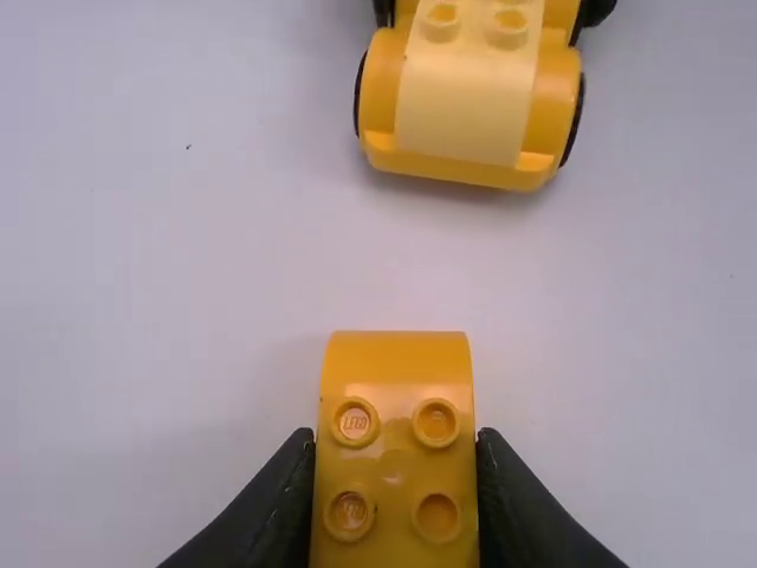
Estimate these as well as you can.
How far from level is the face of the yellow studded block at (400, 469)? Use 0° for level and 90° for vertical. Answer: 2°
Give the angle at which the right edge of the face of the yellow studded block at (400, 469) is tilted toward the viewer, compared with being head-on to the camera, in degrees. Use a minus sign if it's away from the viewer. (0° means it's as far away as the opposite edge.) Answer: 1
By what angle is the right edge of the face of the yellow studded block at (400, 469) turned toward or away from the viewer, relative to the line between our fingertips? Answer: toward by 2°
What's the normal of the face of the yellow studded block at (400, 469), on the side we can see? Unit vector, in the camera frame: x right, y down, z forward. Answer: x=-0.06, y=-0.37, z=-0.93
